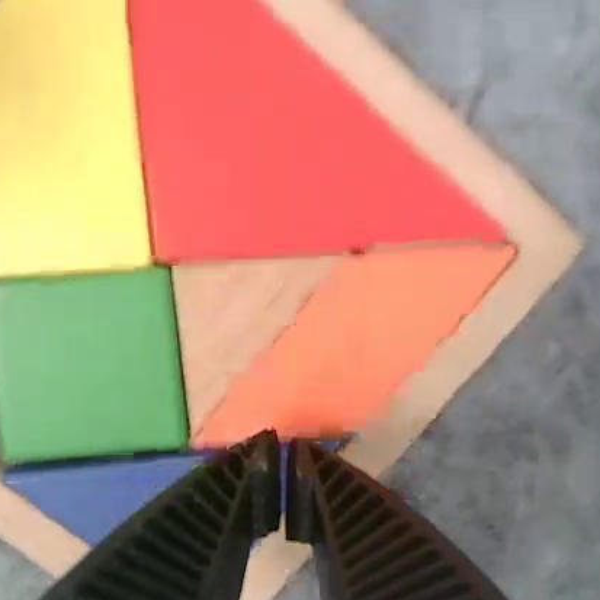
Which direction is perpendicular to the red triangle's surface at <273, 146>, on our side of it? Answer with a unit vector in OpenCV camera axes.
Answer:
[0.07, 0.07, -1.00]
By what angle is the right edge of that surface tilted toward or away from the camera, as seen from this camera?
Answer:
2 deg away.
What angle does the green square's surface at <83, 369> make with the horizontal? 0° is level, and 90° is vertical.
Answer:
0 deg.
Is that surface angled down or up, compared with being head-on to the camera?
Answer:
Down.
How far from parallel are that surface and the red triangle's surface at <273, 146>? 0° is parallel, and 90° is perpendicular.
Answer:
0 deg.
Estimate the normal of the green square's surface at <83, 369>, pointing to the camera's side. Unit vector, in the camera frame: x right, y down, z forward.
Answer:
[0.06, 0.07, -1.00]
